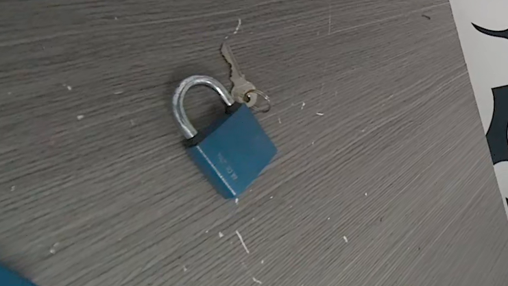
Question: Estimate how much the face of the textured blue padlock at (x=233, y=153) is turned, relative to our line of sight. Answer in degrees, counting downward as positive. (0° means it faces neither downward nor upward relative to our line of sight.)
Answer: -7

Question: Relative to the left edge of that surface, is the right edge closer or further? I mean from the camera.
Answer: Further

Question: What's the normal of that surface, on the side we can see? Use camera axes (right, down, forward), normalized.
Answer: (0.59, -0.12, -0.80)

